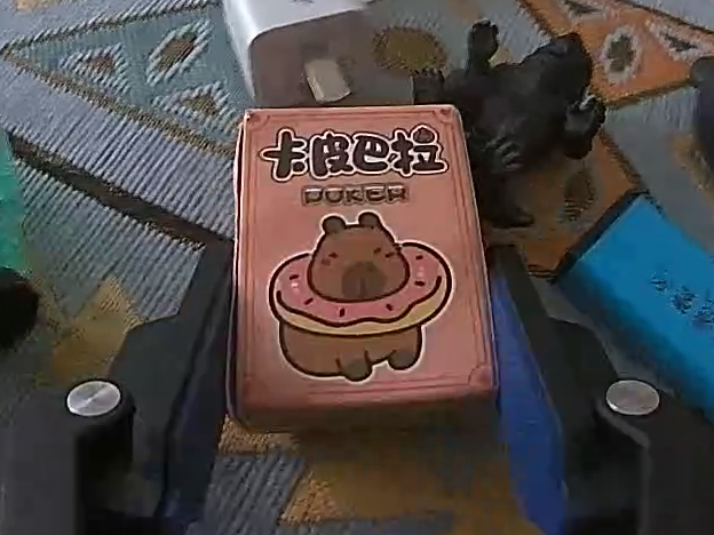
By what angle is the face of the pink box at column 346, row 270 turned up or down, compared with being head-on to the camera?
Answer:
22 degrees up
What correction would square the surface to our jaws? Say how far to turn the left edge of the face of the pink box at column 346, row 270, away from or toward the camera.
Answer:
turn it 2 degrees toward the camera
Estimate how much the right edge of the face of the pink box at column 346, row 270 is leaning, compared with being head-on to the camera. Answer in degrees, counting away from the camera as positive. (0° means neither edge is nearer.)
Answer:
-2
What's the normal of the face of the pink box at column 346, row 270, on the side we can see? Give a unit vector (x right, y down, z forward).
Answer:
x=-0.02, y=-0.37, z=-0.93
